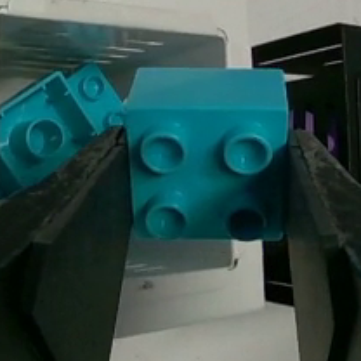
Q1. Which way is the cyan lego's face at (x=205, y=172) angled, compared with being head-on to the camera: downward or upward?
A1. Downward.

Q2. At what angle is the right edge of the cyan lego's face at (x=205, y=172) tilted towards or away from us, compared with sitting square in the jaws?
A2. 0 degrees.

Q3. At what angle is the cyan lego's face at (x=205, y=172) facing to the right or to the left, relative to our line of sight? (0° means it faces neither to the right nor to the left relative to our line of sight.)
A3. To the left by 3 degrees.

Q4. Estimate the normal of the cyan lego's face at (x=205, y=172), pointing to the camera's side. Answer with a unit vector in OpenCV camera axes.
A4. [-0.07, 0.46, -0.89]

